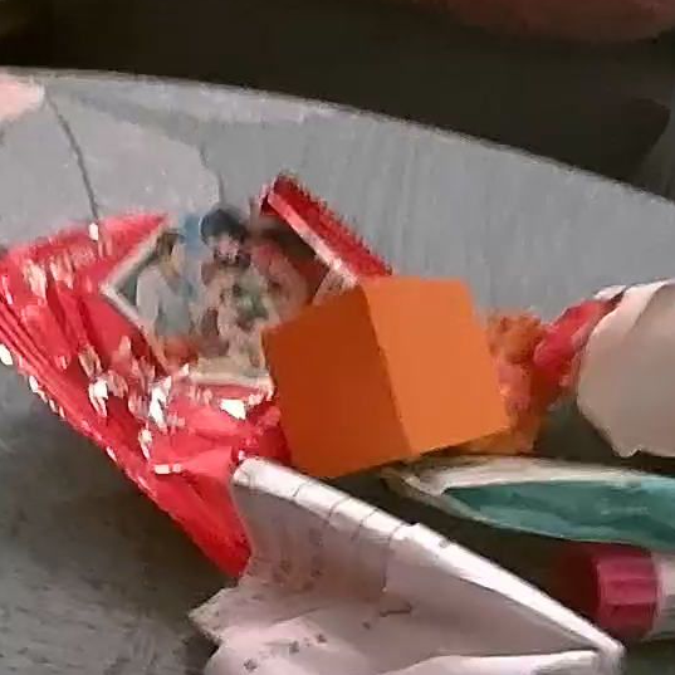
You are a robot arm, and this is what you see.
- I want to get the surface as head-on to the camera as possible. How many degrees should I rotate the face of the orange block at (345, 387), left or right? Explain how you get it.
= Normal (right, down, forward): (-0.55, -0.13, -0.83)
Result: Turn it 33° right
